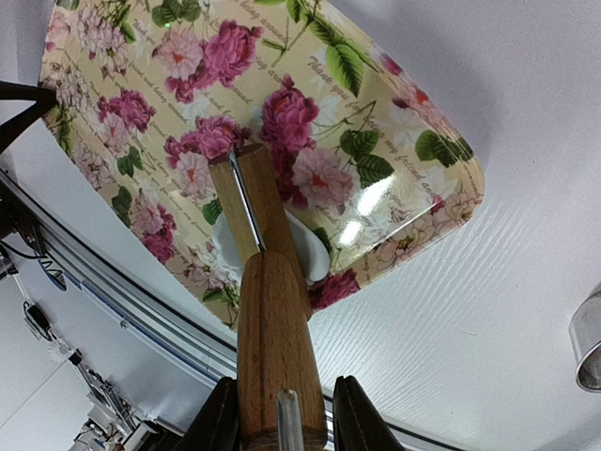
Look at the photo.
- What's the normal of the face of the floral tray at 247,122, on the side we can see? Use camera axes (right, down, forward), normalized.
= (-0.37, 0.49, -0.79)
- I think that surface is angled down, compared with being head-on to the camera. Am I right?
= Yes
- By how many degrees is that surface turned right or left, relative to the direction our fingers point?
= Left by 23°
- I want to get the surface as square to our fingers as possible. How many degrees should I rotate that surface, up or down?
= Turn it up by 6°
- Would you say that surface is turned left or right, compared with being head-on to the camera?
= Left
